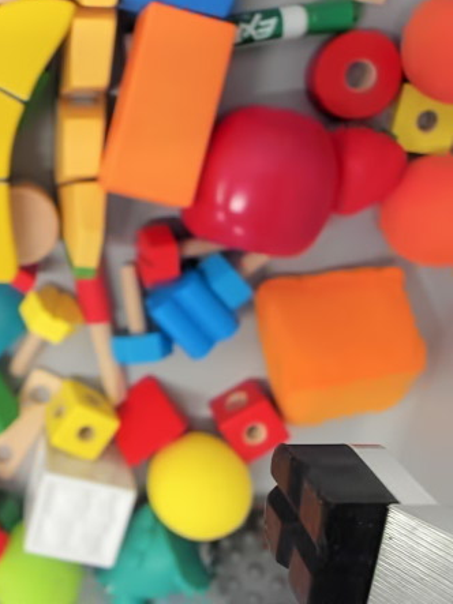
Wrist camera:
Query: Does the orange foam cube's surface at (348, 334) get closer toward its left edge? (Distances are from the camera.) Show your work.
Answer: Normal (right, down, forward): x=0.24, y=-0.33, z=-0.91
Result: Yes
